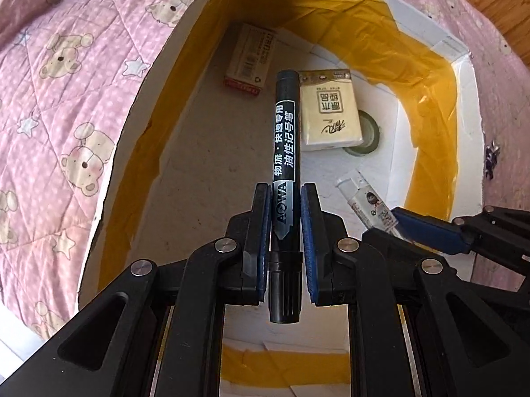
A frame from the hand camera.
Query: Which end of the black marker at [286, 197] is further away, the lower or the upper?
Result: The upper end
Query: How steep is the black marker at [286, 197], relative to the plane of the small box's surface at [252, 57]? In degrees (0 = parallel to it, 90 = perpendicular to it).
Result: 11°
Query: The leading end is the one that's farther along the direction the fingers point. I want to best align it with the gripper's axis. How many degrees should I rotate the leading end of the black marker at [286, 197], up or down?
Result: Turn it 44° down
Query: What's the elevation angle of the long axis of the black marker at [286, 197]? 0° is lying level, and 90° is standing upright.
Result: 11°
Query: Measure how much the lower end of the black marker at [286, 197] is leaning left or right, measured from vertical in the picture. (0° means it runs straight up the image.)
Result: 1° left
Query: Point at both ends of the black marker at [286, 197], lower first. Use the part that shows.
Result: [284, 323] and [288, 70]
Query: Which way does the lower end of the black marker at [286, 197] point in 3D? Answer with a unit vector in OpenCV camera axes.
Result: (-0.04, 0.97, -0.25)
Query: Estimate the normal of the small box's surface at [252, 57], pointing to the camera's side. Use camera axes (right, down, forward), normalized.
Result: (0.23, -0.04, -0.97)
